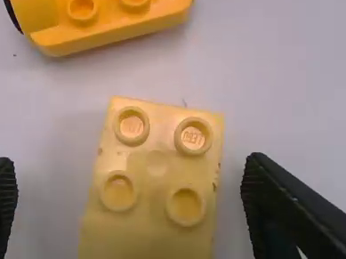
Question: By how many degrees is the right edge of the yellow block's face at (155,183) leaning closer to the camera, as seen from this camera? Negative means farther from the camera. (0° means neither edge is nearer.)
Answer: 0

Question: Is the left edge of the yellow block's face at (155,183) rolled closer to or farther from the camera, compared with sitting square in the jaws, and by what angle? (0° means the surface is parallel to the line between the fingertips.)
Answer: 4° farther from the camera

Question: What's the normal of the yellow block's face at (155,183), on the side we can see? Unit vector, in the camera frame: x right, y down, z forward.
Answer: x=0.05, y=-0.13, z=-0.99

